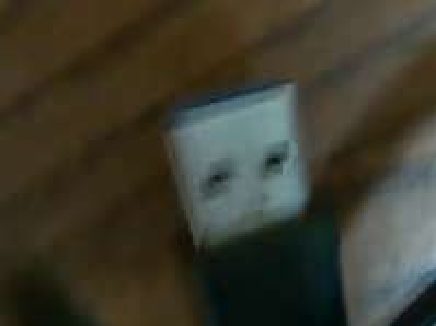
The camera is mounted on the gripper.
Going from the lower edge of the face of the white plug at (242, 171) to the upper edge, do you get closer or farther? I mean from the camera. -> Closer.
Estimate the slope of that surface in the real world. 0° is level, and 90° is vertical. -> 5°.
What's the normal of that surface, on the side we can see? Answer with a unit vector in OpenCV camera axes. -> (0.00, 0.21, -0.98)
